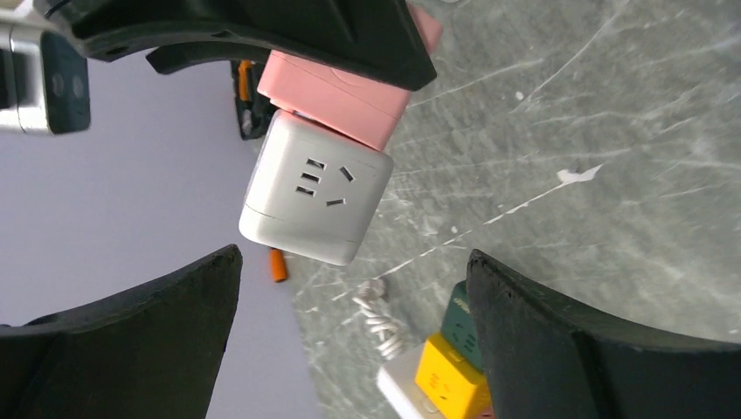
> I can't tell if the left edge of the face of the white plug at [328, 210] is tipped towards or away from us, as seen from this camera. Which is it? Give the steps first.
Normal (right, down, forward): x=0.27, y=0.33, z=-0.90
Result: Towards.
